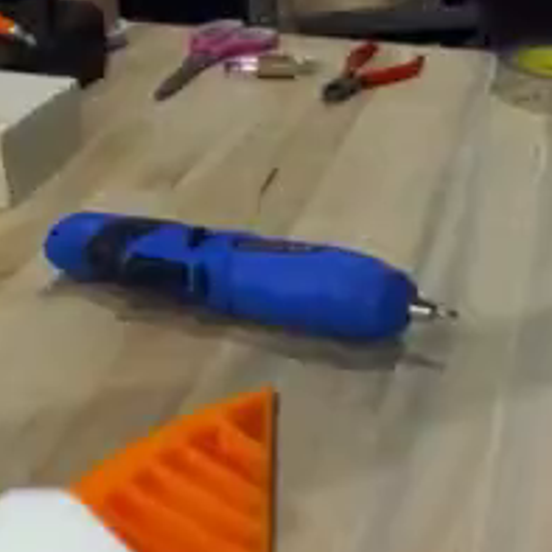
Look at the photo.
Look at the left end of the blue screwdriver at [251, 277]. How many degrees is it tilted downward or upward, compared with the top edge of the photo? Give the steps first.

Ends: left [46, 238]; right [455, 315]
Result: up by 11 deg

